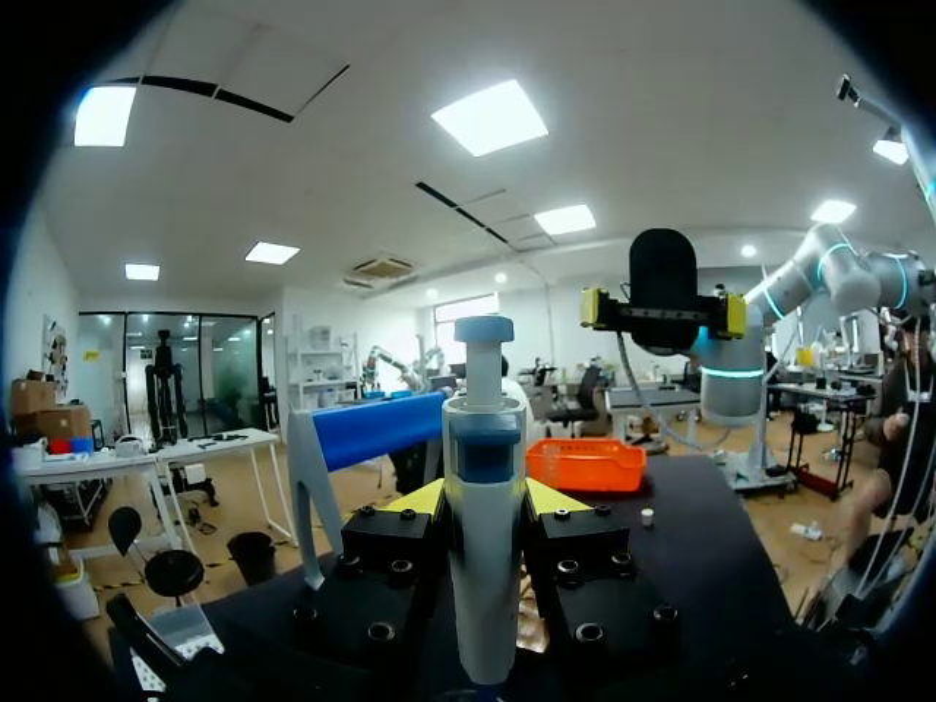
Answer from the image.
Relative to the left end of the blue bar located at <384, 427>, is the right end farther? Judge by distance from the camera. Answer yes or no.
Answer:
yes
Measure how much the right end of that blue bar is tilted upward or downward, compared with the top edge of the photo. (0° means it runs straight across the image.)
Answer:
14° up
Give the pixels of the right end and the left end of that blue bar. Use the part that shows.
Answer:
<449, 411> and <319, 442>
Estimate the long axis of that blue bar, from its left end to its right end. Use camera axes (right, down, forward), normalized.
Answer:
x=0.51, y=0.02, z=0.86
